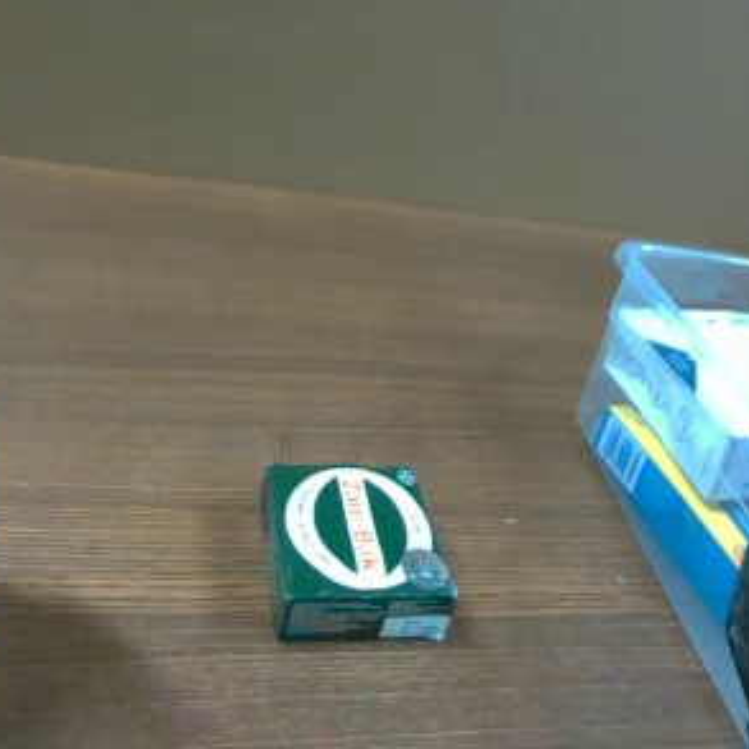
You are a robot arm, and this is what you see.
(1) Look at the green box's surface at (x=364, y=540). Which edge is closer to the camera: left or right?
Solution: Left
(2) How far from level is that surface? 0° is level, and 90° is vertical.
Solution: 5 deg
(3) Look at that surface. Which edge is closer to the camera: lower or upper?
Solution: Lower
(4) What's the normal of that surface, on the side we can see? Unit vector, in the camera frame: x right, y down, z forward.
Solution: x=0.21, y=-0.75, z=-0.63
